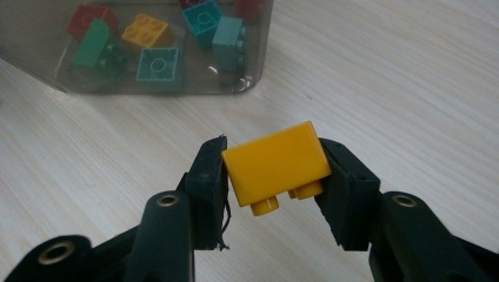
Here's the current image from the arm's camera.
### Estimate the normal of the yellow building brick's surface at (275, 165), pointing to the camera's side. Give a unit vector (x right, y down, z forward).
[-0.01, -0.10, -0.99]

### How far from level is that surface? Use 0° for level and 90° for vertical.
16 degrees

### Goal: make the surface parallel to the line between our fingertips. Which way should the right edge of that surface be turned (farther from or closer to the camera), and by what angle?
Turn it farther from the camera by 1 degree

